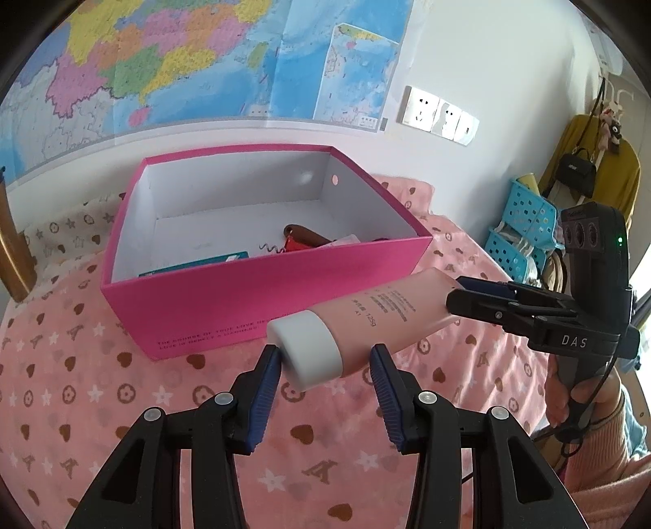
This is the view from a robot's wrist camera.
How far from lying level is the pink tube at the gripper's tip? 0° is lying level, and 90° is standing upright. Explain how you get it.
Ends: right (x=459, y=283); left (x=274, y=362)
Axis, left to right (right, down, forward): x=0.83, y=-0.18, z=0.52
Up: x=0.18, y=-0.74, z=-0.64
Result: 3 degrees
